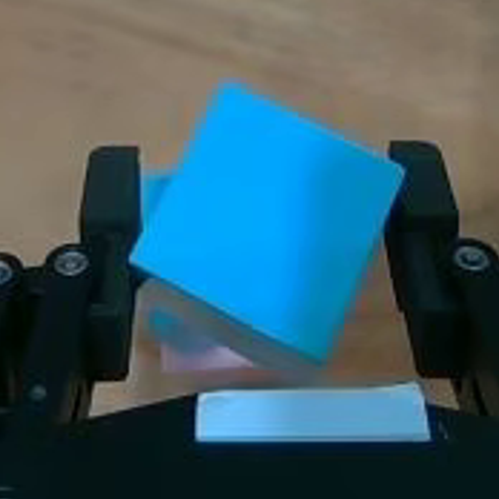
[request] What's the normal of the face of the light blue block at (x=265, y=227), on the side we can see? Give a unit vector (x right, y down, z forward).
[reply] x=0.05, y=-0.19, z=-0.98
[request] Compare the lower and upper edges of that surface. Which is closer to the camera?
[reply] Lower.
